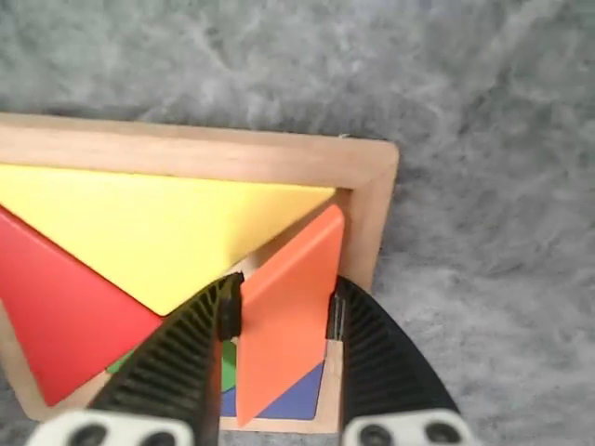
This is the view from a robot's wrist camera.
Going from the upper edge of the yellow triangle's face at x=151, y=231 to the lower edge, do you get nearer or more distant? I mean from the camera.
More distant.
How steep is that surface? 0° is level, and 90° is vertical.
0°.
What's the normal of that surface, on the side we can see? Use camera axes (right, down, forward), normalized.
x=0.00, y=0.54, z=-0.84
